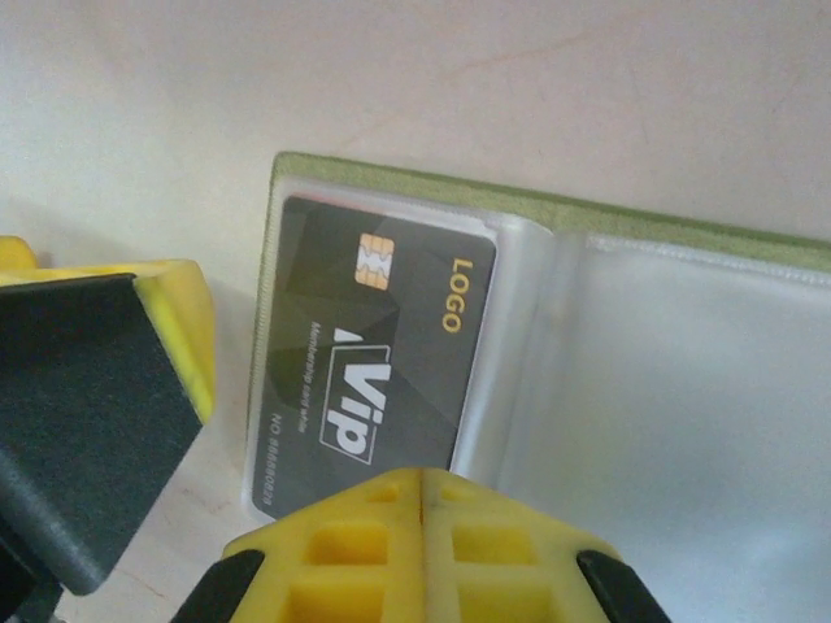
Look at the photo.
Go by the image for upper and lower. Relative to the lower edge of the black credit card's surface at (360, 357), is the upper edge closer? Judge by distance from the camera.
Yes
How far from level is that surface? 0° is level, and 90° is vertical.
2 degrees
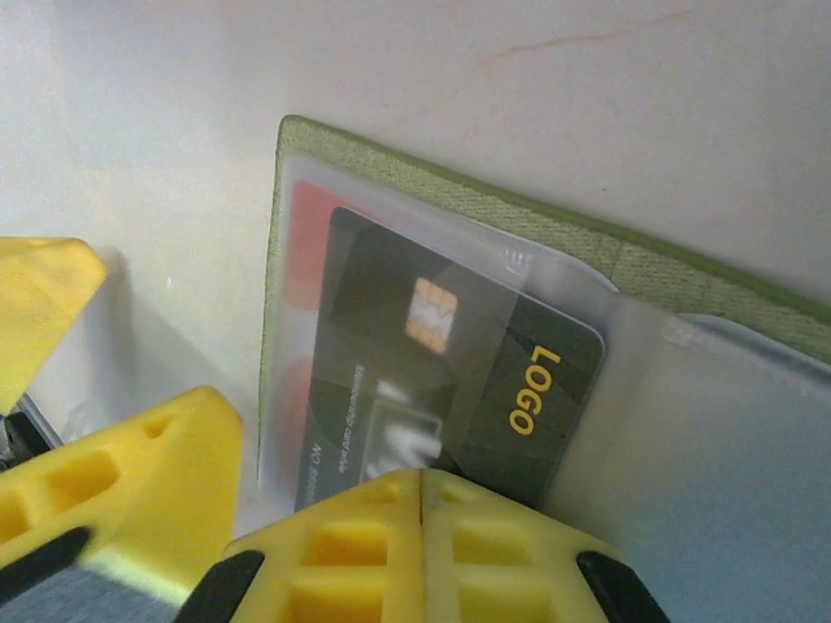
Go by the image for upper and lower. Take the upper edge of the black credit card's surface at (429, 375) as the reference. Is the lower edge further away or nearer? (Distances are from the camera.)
Further away
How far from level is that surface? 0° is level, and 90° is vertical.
1 degree
